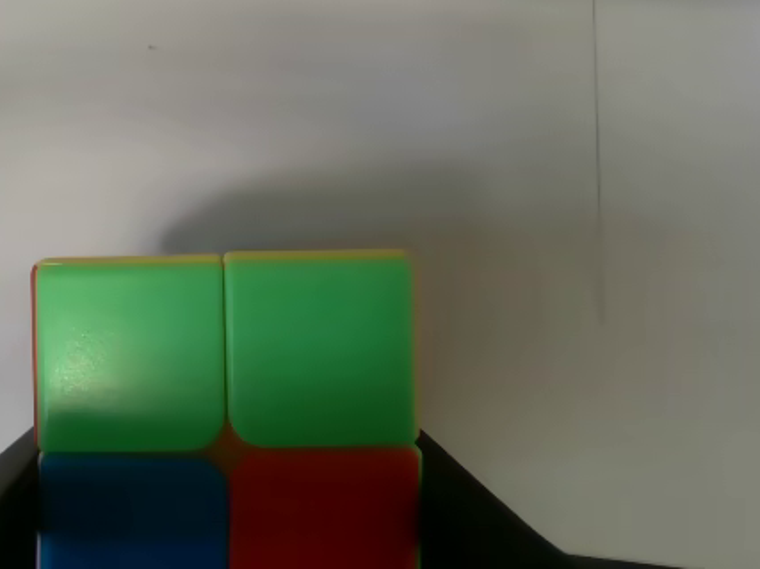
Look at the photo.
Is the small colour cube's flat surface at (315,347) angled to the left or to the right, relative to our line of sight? Right.
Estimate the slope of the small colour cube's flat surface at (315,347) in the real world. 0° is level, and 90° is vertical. 7 degrees.
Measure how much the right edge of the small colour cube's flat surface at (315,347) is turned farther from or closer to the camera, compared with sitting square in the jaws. 3 degrees farther.
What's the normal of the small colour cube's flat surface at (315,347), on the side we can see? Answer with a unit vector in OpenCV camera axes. [0.29, -0.06, -0.95]
